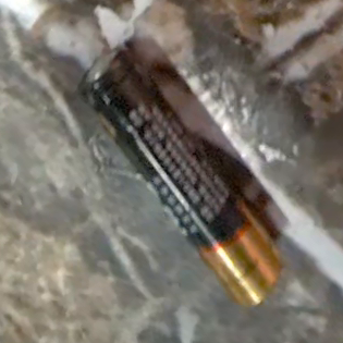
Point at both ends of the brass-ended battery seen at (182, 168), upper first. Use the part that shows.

(101, 59) and (272, 288)

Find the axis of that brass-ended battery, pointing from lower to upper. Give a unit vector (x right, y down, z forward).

(-0.62, -0.70, -0.35)

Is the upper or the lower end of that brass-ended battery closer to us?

upper

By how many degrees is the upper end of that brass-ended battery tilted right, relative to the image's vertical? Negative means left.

-37

